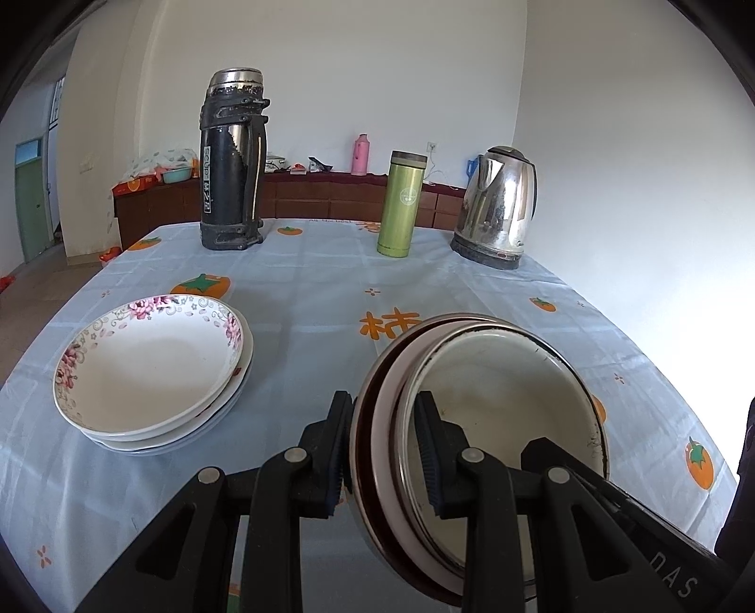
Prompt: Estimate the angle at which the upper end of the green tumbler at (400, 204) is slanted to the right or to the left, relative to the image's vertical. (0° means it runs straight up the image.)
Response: To the right by 9°.

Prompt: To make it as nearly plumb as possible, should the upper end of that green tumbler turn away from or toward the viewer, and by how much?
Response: Turn it toward the viewer by 2°.

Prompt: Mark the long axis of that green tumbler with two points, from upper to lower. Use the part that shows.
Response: (409, 152) and (391, 257)

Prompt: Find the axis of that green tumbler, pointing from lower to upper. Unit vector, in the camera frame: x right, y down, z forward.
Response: [0.13, -0.87, -0.47]

